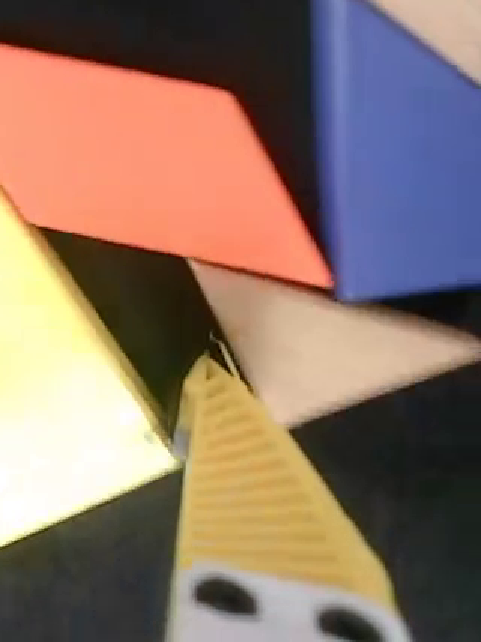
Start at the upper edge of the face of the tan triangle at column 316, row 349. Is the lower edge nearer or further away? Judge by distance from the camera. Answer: further away
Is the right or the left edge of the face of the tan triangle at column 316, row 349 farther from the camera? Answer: the right edge
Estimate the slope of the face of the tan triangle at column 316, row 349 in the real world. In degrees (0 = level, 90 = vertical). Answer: 4 degrees
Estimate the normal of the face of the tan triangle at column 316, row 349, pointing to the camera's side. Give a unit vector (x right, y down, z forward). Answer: [0.13, 0.42, -0.90]
